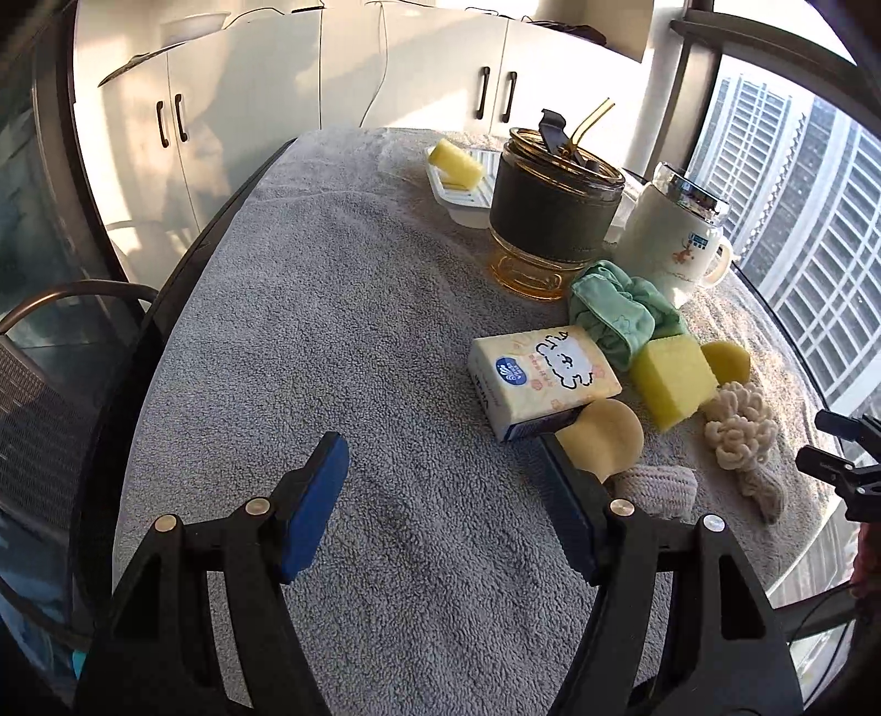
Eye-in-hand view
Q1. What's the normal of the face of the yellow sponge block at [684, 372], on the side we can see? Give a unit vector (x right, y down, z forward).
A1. [0.17, -0.54, -0.82]

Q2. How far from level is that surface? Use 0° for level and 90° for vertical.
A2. 6°.

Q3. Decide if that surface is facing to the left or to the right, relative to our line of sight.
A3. Right.

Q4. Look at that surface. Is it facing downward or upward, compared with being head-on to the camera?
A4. Up.

